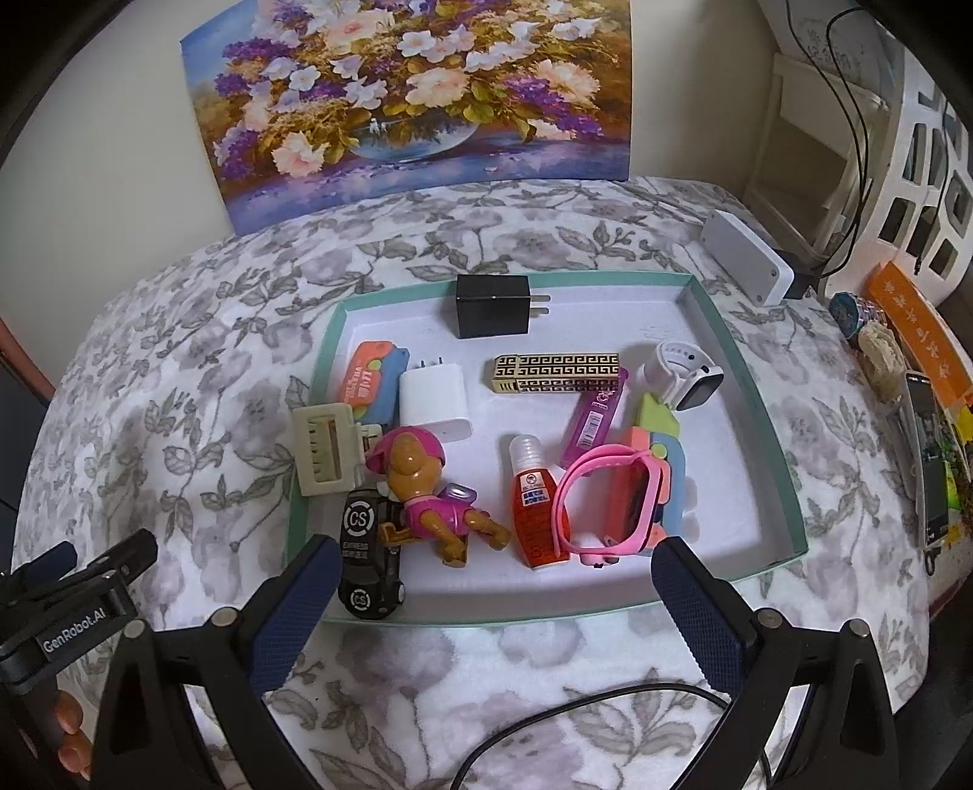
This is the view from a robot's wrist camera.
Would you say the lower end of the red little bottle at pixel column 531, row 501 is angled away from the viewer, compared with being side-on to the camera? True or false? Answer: false
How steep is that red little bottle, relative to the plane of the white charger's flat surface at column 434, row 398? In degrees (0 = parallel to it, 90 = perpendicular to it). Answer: 1°
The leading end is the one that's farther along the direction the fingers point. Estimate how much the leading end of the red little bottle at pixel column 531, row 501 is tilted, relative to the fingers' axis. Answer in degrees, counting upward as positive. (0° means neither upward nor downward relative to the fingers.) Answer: 45
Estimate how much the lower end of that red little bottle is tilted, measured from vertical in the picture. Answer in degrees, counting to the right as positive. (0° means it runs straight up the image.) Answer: 4
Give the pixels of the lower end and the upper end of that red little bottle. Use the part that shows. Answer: column 536, row 568 and column 526, row 434
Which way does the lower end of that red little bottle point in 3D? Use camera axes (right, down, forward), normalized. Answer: (0.02, 0.82, -0.57)
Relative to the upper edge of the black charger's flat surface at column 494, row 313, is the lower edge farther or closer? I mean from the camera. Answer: farther
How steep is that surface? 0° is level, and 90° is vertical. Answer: 88°
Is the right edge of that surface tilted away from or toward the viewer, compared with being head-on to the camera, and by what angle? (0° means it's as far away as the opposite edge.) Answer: away by 4°
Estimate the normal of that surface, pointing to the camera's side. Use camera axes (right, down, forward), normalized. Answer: (0.04, 0.80, -0.59)
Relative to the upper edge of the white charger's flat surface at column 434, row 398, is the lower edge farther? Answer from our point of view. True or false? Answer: false
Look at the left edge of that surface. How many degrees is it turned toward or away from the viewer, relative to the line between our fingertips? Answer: away by 2°
